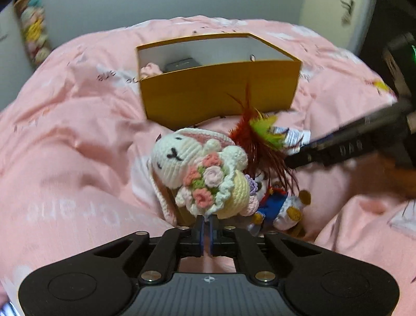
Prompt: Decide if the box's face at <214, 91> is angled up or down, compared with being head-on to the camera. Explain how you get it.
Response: Normal (right, down, forward): x=0.33, y=0.69, z=-0.65
Result: Down.

